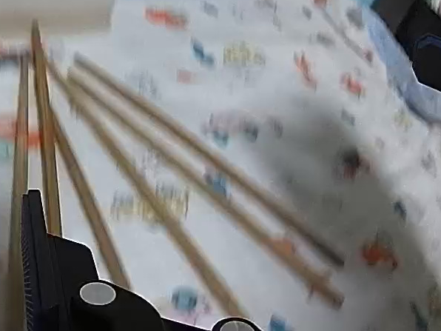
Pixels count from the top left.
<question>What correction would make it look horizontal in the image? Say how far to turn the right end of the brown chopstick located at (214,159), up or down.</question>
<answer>turn it 38 deg up</answer>
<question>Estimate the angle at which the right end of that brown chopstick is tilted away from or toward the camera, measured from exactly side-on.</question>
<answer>2 deg away</answer>
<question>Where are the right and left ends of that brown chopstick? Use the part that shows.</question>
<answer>(344,264) and (75,57)</answer>
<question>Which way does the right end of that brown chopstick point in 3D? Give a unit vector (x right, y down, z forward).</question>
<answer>x=0.80, y=0.60, z=0.04</answer>
